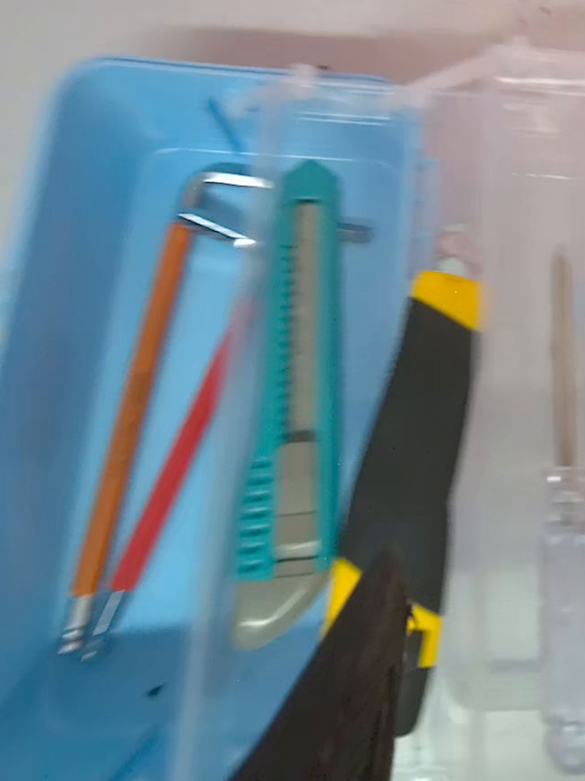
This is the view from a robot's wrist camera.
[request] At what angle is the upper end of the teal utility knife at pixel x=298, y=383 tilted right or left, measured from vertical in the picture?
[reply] 4 degrees right
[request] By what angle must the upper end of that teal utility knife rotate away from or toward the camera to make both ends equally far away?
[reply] turn it 8 degrees toward the camera
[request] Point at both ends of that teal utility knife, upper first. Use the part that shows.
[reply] x=314, y=160 and x=280, y=644
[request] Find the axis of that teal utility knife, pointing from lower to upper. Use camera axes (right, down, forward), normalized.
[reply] (0.04, -0.99, 0.12)
